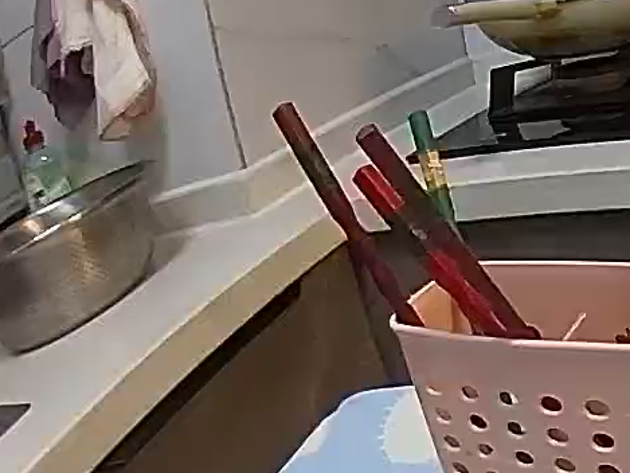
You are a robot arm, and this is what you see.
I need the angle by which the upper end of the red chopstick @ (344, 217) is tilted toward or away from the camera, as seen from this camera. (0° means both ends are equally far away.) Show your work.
Ends: upper (280, 105); lower (413, 329)
Axis, lower to upper (right, down, forward): [-0.55, -0.83, -0.12]
Result: 7° toward

